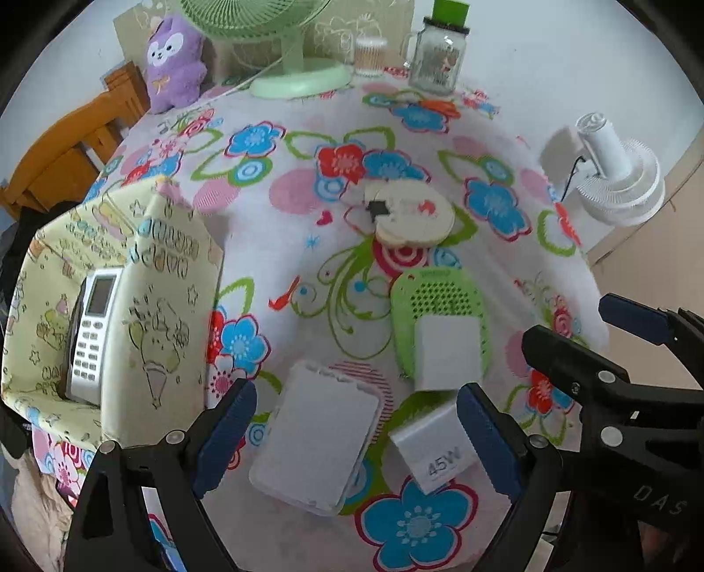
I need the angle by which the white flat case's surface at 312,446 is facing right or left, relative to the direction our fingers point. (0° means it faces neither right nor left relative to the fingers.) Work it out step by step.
Normal (right, down, forward): [0.04, -0.44, -0.90]
Fingers: [0.00, -0.19, 0.98]
Result: 2 degrees right.

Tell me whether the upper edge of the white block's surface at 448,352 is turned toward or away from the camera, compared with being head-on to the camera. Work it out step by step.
Normal (right, down, forward): [-0.01, -0.40, -0.92]
Result: Away.

